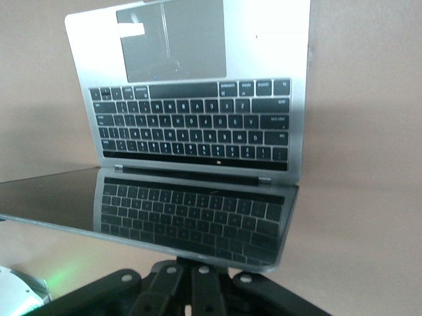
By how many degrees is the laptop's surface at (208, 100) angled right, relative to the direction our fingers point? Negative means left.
-22
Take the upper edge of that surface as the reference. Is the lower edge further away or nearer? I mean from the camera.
Further away.
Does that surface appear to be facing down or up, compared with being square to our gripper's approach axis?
Down.
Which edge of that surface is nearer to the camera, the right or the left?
The right edge.
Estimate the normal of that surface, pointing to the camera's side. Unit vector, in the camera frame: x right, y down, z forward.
[-0.36, 0.34, -0.87]
